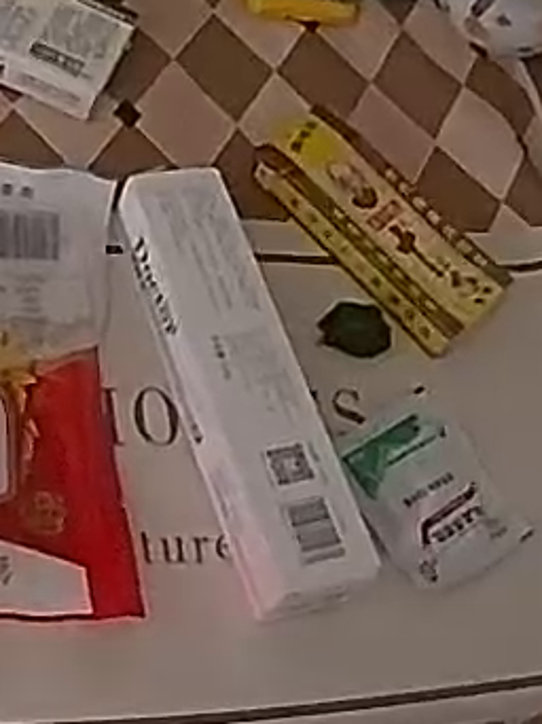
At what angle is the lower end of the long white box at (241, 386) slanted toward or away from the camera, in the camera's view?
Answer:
toward the camera by 22°
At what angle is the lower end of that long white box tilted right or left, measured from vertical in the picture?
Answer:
right by 20°
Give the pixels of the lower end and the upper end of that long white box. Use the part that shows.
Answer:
(322, 606) and (162, 166)
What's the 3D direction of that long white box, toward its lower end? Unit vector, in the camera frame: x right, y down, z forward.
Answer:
[0.33, 0.87, -0.36]
